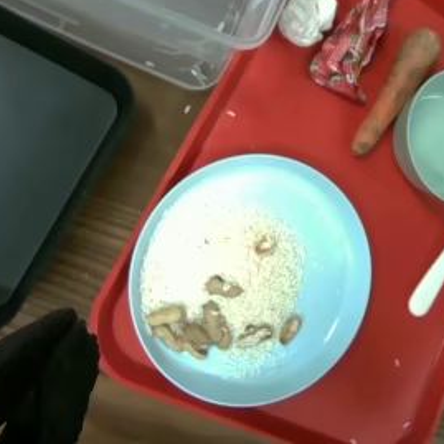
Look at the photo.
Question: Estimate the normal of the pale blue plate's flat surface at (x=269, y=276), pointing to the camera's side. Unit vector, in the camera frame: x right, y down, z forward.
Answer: x=0.21, y=0.03, z=-0.98

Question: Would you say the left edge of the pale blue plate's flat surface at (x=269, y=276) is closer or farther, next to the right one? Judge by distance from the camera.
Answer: closer

